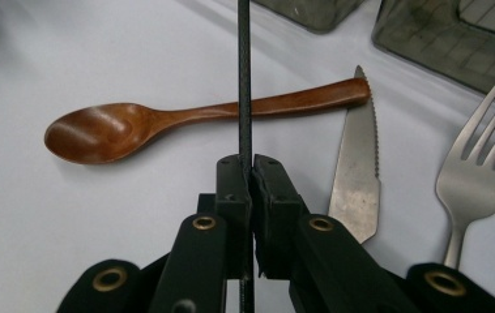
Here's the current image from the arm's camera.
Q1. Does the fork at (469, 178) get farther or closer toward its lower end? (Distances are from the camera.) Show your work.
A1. Ends: lower (450, 266); upper (489, 86)
Axis, upper to lower (right, down, forward): (-0.41, 0.85, -0.33)
Result: closer

